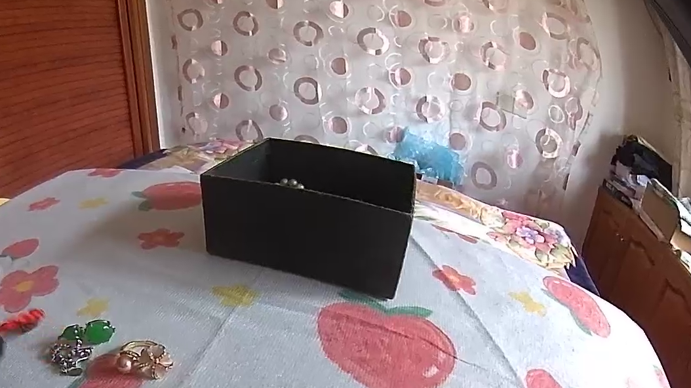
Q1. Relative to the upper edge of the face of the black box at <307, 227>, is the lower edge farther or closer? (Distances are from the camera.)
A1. farther

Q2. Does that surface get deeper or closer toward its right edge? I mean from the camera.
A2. closer

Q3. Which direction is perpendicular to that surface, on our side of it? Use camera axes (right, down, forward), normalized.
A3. x=-0.17, y=0.32, z=-0.93

